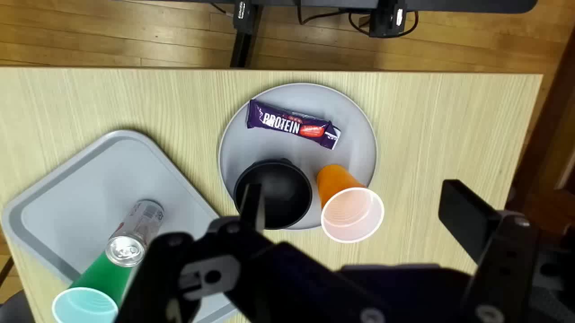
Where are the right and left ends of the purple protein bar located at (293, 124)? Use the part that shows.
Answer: (339, 137) and (246, 111)
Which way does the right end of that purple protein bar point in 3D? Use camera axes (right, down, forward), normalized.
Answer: [0.96, 0.27, 0.03]
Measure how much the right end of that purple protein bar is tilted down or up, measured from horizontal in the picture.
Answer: 16° down.
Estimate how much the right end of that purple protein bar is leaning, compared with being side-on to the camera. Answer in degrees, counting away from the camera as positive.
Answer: 1
